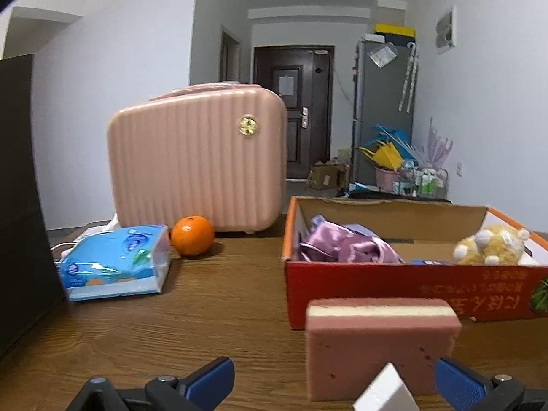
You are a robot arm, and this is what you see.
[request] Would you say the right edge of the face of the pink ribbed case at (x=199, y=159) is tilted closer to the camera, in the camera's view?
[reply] Yes
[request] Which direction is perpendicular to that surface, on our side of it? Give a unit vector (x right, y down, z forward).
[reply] (-0.11, 0.26, -0.96)
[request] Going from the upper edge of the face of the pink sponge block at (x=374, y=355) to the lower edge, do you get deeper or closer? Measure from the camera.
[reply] Deeper
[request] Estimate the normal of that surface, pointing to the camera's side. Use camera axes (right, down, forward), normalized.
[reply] (-0.12, 0.26, -0.96)
